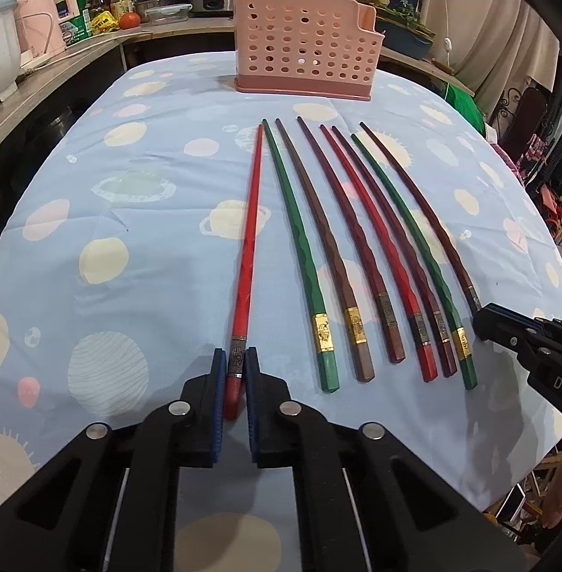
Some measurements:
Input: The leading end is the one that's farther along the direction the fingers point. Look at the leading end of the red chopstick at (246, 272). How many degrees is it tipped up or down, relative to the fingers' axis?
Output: 47 deg up.
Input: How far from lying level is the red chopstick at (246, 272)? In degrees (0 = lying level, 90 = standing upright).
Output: 0 deg.
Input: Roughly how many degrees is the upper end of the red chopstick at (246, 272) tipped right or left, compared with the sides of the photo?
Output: 6 deg right.
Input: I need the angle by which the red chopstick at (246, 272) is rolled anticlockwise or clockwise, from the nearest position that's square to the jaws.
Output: 9 deg clockwise.
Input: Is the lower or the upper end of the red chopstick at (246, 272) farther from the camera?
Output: Upper.
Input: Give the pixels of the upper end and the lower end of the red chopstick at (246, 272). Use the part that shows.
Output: (260, 124) and (229, 419)
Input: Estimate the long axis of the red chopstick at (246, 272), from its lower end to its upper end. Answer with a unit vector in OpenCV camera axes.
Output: (0.03, -0.88, 0.47)
